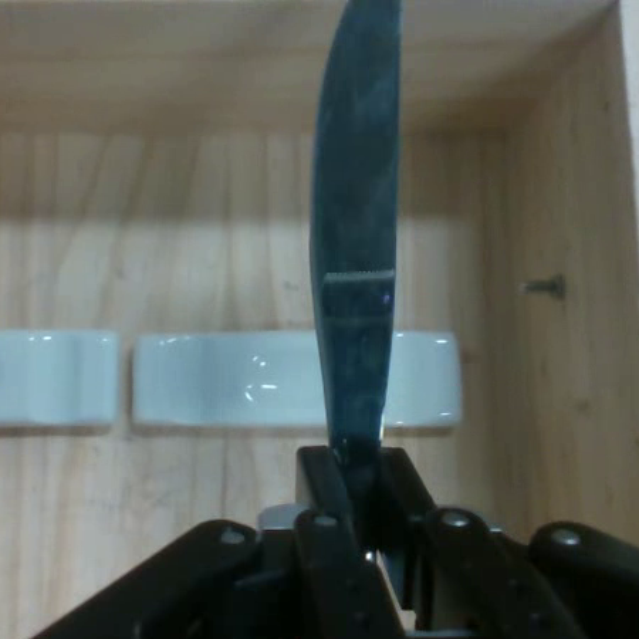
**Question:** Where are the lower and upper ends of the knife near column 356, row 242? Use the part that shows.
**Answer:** column 353, row 467 and column 361, row 0

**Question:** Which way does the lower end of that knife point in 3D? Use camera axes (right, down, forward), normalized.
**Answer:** [-0.01, 0.99, 0.16]

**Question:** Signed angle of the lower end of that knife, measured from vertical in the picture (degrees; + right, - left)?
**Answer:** -1

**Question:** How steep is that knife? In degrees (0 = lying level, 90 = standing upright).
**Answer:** 21°

